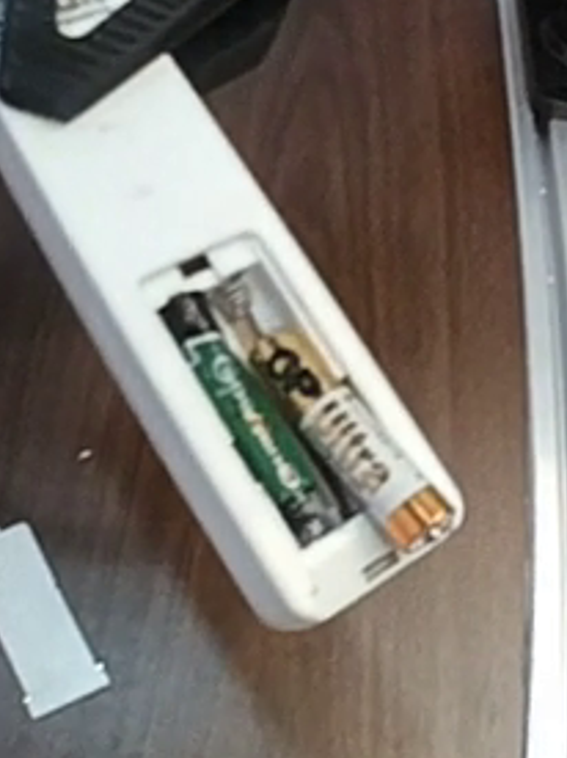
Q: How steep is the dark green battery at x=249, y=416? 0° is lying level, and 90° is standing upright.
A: 15°
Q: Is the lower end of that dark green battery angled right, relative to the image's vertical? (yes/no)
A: yes
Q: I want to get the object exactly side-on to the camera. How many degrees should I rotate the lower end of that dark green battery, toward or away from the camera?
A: turn it away from the camera by 6°
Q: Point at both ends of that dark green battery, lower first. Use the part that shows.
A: x=326, y=533 and x=173, y=299
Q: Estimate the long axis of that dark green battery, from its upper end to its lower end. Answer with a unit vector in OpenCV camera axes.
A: (0.55, 0.83, -0.11)
